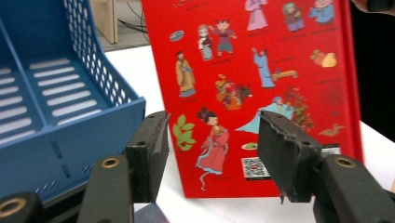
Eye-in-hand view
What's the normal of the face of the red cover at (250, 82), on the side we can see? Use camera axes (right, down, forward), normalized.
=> x=-0.29, y=0.18, z=-0.94
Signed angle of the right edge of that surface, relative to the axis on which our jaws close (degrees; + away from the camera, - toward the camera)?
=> -17
